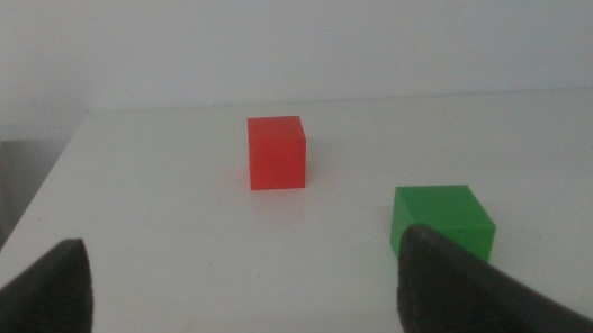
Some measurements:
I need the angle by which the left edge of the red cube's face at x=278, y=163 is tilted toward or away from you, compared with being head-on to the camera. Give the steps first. Normal (right, down, forward): x=0.10, y=0.54, z=-0.84
Result: 4 degrees toward
